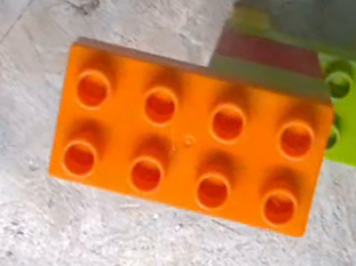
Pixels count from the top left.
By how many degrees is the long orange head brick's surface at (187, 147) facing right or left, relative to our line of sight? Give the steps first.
Normal (right, down, forward): (0.01, 0.31, -0.95)
Result: 1 degree right.

